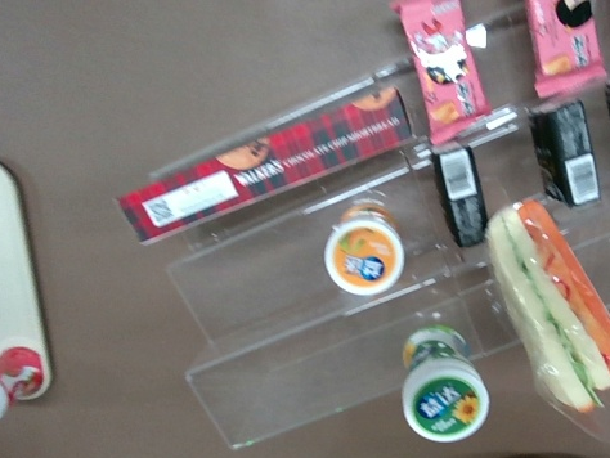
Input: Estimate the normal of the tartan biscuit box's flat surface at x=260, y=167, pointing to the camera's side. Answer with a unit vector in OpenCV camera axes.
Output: x=-0.15, y=0.23, z=-0.96
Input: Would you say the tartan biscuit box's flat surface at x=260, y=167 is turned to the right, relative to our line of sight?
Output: nope
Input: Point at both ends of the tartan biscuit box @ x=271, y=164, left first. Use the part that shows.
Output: x=128, y=221 and x=405, y=112
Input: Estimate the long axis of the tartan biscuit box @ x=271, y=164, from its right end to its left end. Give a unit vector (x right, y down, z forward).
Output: x=-0.91, y=0.35, z=0.23
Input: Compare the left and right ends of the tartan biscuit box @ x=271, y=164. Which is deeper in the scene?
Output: the left end
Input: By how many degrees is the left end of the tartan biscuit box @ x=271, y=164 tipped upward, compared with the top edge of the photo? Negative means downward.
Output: -21
